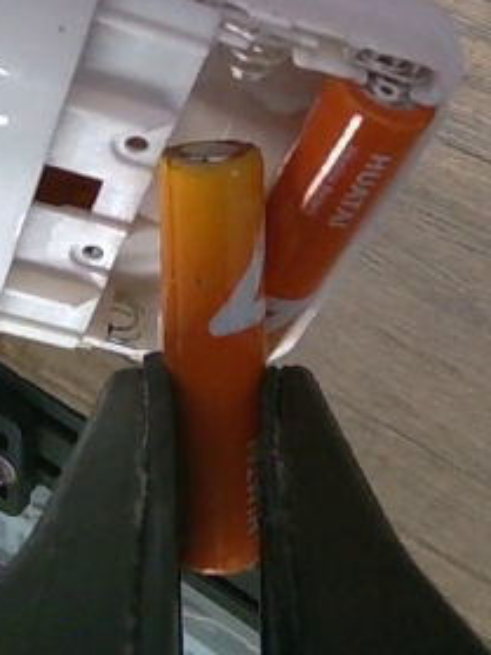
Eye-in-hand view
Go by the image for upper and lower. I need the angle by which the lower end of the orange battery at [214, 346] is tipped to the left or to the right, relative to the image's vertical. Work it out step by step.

Ends: lower [227, 573]; upper [203, 141]
Result: To the right by 3°.

